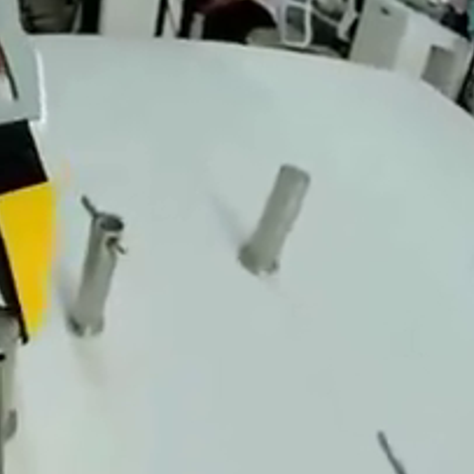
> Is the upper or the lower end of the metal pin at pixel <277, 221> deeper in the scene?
the lower end
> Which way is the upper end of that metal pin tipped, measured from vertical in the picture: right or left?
right
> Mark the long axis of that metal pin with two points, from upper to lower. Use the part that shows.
<298, 168> and <253, 273>
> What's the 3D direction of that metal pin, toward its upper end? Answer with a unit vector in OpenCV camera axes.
(0.33, -0.77, -0.55)
